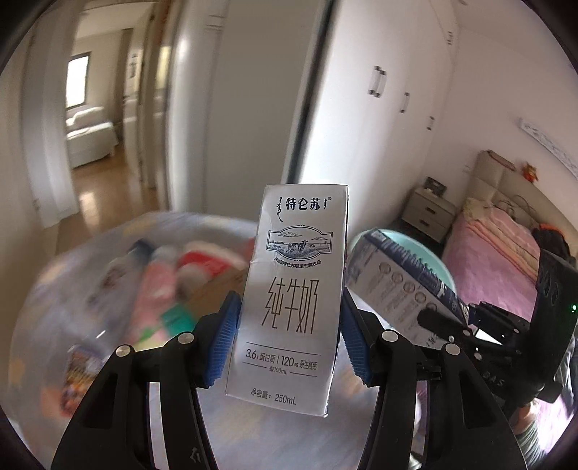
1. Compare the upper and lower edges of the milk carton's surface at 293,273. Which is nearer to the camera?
Lower.
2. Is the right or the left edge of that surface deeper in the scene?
Left.
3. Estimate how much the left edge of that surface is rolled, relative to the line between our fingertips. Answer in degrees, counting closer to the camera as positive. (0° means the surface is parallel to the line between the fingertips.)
-11
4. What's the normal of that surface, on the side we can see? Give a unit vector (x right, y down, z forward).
[-0.18, -0.39, -0.91]
